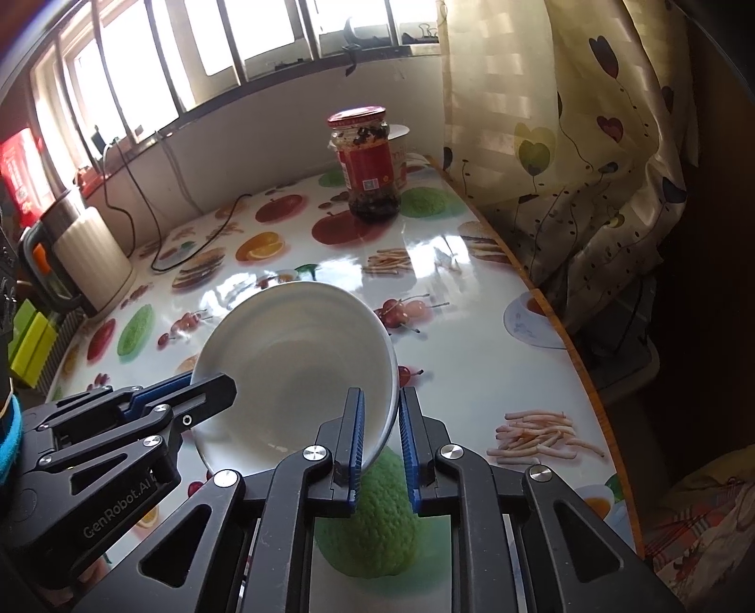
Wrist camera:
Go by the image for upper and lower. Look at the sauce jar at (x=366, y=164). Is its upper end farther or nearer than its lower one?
Nearer.

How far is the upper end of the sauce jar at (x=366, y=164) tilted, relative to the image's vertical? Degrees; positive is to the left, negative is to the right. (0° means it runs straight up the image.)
10

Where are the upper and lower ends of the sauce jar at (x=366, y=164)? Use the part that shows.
(x=356, y=108) and (x=375, y=222)

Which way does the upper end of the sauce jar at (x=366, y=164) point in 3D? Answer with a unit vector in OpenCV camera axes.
(-0.13, -0.68, -0.73)

